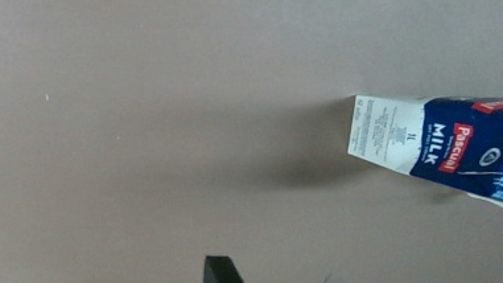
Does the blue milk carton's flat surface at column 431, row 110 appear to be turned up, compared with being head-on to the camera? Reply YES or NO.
YES
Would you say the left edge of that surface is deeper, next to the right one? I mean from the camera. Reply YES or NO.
YES
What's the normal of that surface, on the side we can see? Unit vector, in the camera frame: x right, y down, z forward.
[-0.87, -0.10, -0.48]
